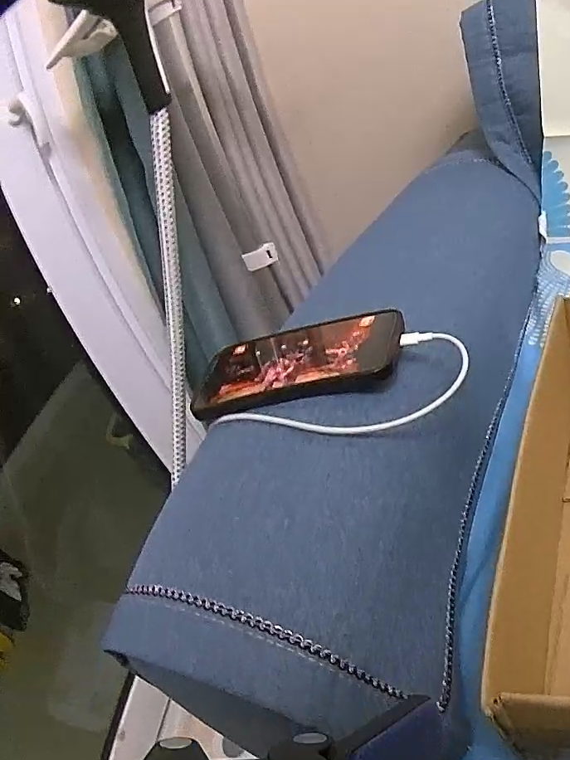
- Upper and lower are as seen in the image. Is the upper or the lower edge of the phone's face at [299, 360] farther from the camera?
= The upper edge
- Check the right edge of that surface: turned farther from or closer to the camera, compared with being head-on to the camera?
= Closer to the camera
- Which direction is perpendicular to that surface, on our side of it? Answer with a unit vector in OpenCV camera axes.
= x=-0.38, y=-0.76, z=-0.53
